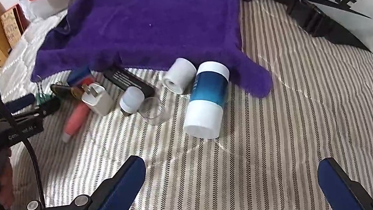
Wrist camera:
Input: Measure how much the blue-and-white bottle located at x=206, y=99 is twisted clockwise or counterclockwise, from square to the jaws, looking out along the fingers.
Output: CW by 12 degrees.
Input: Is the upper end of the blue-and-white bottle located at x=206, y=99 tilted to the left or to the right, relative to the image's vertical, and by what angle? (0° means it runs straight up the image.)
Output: Right by 14 degrees.
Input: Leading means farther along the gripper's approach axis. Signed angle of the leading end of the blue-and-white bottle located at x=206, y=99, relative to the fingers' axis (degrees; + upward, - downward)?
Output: 46
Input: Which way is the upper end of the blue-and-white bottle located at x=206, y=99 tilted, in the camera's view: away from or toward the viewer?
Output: Away.
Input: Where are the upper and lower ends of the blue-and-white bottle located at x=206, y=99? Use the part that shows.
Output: x=216, y=61 and x=197, y=138
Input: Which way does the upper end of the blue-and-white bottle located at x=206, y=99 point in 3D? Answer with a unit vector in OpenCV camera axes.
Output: x=0.25, y=-0.88, z=0.41
